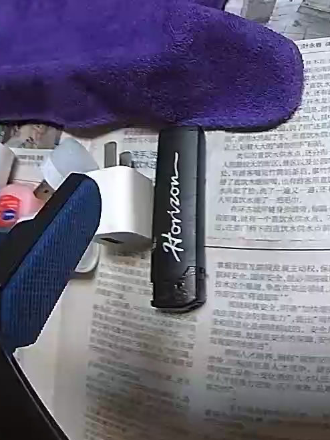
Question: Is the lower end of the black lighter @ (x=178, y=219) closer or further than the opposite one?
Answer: Closer.

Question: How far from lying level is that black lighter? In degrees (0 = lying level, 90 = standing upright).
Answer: 0°.

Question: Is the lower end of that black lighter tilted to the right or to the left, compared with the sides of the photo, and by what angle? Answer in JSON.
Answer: {"direction": "left", "degrees": 3}

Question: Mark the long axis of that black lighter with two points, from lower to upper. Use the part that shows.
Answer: (x=175, y=312) and (x=185, y=126)

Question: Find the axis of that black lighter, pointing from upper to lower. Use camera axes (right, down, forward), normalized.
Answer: [-0.08, 0.97, -0.21]

